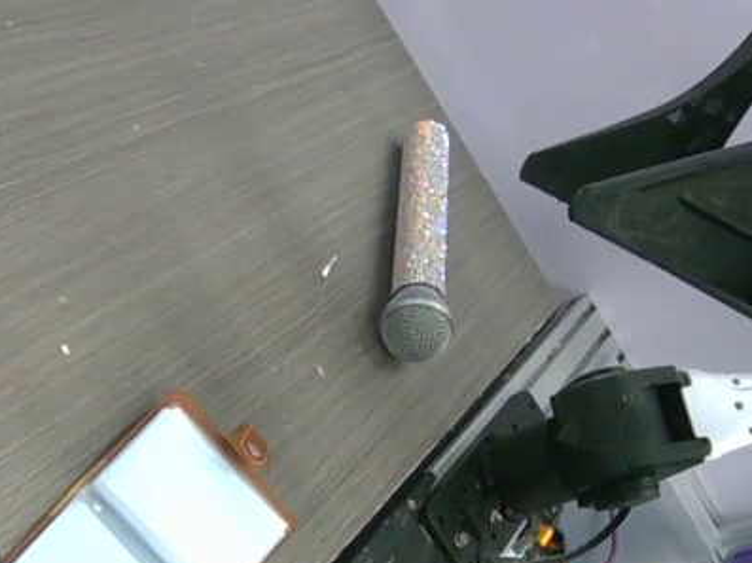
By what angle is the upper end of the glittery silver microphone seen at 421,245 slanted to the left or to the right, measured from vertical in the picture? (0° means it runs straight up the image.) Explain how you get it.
Ends: upper 427,122; lower 414,361
Result: 3° to the right

